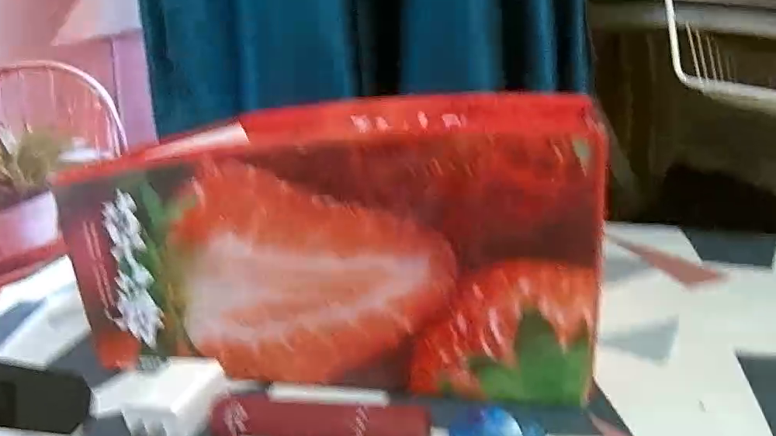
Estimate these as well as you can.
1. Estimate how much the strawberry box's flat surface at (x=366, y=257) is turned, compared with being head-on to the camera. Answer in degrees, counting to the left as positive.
21
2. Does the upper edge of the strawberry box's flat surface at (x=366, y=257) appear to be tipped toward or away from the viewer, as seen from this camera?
toward
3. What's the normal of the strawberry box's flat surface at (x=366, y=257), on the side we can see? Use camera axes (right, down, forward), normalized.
[-0.31, 0.27, -0.91]
